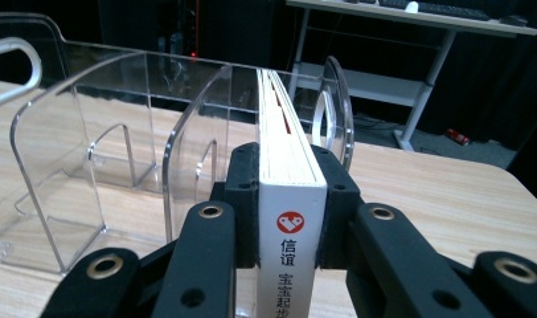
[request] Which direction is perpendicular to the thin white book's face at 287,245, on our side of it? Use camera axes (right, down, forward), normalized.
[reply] x=0.07, y=0.41, z=-0.91
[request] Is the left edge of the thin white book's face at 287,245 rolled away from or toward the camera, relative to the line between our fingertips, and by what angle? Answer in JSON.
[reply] {"direction": "toward", "degrees": 2}
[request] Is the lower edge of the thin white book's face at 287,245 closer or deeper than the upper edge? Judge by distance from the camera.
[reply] Deeper.
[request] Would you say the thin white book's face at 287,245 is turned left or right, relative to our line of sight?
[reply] Right.
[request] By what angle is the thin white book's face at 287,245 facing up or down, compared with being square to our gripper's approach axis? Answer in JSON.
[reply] {"direction": "down", "degrees": 6}
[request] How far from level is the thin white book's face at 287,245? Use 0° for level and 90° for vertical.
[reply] 80°.
